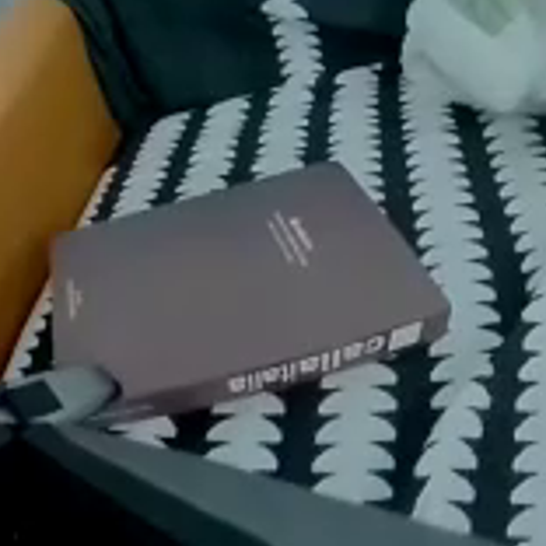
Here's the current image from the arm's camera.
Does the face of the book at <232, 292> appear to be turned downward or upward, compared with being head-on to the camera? upward
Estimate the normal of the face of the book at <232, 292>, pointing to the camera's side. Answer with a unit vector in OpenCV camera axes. x=-0.10, y=-0.62, z=-0.78
